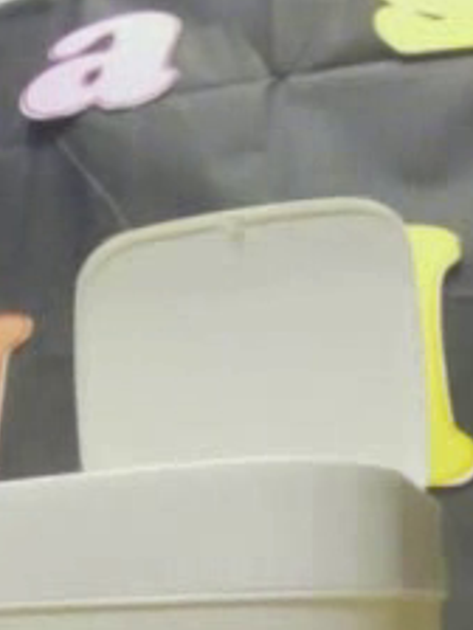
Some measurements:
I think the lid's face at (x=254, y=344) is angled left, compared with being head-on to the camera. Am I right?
yes

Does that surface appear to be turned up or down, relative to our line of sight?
up

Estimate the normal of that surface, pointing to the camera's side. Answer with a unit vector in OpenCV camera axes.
[-0.31, -0.26, -0.91]

